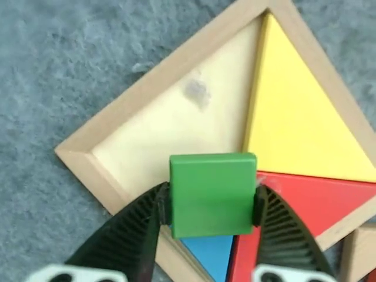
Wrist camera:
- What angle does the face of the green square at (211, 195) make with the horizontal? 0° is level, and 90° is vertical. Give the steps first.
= Normal (right, down, forward): x=-0.01, y=0.23, z=-0.97
Up: x=0.00, y=0.16, z=-0.99
Result: 4°
